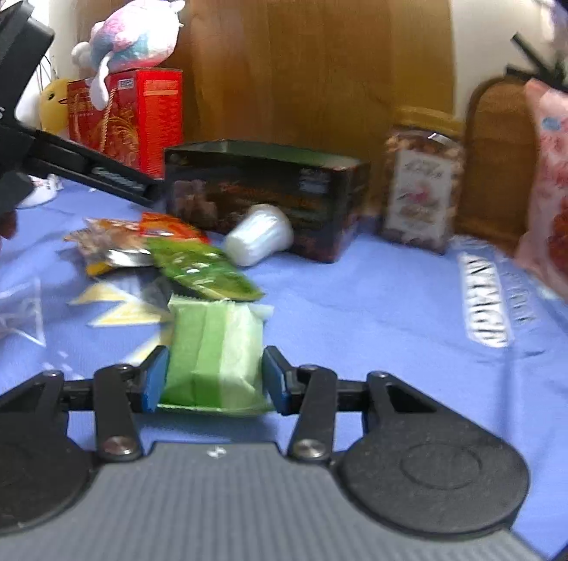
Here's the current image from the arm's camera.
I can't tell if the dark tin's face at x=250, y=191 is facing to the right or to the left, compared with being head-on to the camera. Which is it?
To the left.
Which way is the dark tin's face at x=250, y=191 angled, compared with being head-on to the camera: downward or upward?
Downward.
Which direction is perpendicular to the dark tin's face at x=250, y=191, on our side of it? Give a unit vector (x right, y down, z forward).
x=-0.46, y=0.39, z=-0.80
